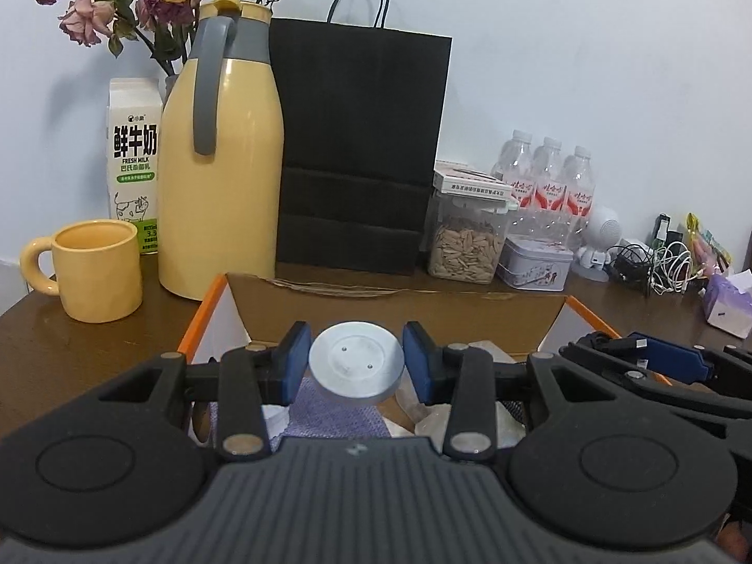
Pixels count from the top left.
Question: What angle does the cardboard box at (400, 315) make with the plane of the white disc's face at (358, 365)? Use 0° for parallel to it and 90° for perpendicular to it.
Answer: 10 degrees

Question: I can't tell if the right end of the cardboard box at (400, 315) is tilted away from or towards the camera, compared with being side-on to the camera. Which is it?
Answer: away from the camera

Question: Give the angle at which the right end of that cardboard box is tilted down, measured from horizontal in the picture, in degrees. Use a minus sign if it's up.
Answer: 3

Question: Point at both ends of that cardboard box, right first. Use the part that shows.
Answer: (618, 319) and (181, 293)

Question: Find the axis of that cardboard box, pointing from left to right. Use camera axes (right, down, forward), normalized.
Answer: [0.98, 0.08, 0.20]

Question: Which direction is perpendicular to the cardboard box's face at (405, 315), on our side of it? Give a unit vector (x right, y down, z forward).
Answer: [0.14, 0.43, -0.89]

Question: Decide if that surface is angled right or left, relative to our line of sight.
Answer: right

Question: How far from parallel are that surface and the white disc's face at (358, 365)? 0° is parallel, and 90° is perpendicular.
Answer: 66 degrees

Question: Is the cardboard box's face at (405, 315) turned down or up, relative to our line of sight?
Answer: down

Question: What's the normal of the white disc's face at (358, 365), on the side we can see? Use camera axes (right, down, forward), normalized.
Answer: [0.04, -0.65, -0.76]

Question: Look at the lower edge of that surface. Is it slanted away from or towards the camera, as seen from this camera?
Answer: towards the camera

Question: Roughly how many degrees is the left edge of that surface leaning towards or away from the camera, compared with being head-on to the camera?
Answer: 0 degrees

